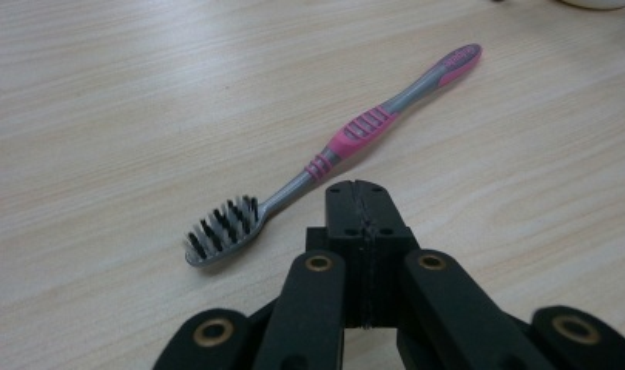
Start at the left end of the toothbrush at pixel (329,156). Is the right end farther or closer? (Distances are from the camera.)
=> farther
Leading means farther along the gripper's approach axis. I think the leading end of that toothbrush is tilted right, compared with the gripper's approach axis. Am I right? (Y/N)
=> Y
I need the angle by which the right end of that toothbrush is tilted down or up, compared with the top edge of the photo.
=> up by 37 degrees
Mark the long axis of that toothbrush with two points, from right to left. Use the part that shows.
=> (479,44) and (188,263)
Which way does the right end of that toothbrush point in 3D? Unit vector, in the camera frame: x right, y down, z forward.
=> [0.75, -0.58, 0.32]
